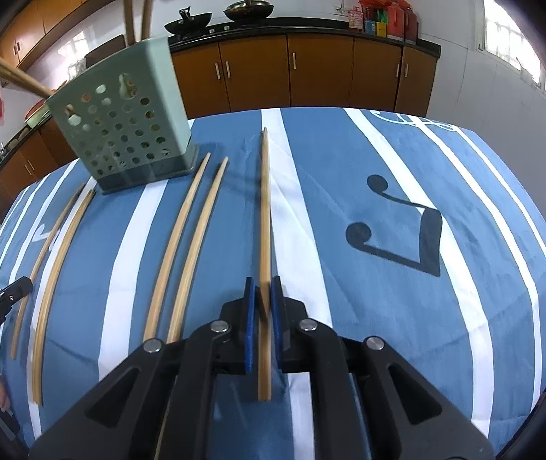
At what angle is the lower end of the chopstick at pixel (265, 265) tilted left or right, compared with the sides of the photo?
0 degrees
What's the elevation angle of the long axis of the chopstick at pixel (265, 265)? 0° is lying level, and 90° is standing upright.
0 degrees
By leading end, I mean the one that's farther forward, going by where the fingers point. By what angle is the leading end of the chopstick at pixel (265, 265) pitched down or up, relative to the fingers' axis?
38 degrees up
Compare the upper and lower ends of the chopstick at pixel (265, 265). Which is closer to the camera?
The lower end
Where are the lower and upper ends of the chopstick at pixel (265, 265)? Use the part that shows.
(264, 401) and (265, 127)
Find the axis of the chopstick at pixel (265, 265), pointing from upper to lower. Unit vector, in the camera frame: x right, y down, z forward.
[0.02, 0.79, -0.61]
